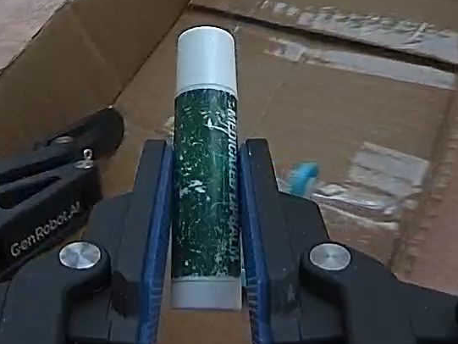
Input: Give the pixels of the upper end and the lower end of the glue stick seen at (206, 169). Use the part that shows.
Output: (207, 25) and (205, 312)
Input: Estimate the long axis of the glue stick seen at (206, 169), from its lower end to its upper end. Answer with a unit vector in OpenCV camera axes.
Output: x=-0.01, y=-0.94, z=0.34
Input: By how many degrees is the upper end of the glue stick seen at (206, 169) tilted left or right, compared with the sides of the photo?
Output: 0 deg.
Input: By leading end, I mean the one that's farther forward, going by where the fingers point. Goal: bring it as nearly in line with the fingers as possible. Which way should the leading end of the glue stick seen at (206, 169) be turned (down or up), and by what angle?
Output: Turn it down by 38 deg.
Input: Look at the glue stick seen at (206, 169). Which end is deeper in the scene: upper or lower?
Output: Upper.
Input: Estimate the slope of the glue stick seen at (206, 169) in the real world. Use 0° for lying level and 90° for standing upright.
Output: 9 deg.
